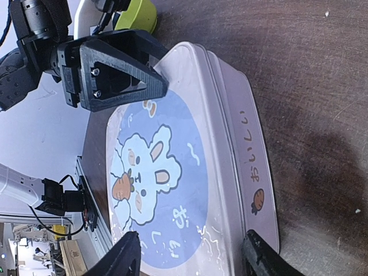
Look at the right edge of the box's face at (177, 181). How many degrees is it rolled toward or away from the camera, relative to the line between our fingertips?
Toward by 48°
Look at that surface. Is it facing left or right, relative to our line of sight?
Left
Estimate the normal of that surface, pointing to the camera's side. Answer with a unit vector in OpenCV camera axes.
(-0.76, -0.09, -0.64)
